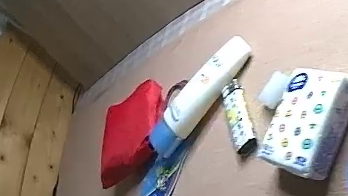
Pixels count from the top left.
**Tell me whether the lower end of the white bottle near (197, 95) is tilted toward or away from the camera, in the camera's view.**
Away

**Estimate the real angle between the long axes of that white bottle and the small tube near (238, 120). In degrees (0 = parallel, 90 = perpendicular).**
73°

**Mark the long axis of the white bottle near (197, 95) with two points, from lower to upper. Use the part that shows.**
(154, 151) and (245, 42)

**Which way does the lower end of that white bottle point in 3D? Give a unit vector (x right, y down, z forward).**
(-0.65, 0.73, 0.20)

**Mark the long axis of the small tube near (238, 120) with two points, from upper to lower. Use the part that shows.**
(229, 82) and (249, 156)

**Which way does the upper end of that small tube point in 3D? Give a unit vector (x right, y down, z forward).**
(-0.08, -0.66, 0.75)

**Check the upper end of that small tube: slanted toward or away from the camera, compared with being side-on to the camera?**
Away

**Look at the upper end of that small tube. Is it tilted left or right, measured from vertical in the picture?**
Left

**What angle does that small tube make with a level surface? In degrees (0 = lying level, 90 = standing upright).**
2°

